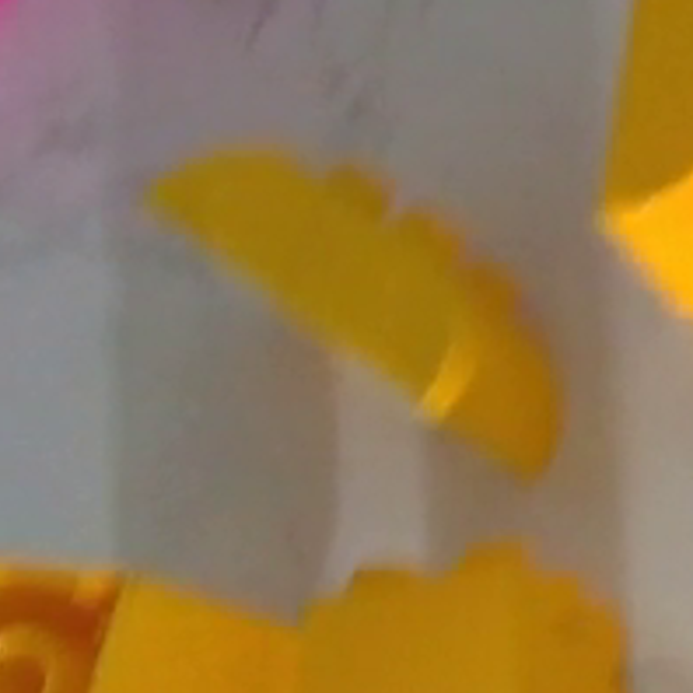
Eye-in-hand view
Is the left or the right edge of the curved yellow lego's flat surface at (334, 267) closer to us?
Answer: right
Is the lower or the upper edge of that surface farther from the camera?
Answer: upper
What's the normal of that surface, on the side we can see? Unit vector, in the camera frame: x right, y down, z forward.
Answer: x=-0.55, y=-0.40, z=-0.73
